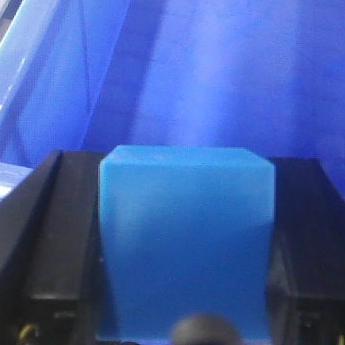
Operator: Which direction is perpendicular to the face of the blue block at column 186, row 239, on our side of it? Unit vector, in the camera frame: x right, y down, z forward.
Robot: [0.02, 0.36, -0.93]
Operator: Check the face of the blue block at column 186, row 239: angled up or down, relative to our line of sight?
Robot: Down
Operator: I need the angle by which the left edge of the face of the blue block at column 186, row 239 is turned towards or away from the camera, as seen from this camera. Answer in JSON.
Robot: {"direction": "towards", "degrees": 3}
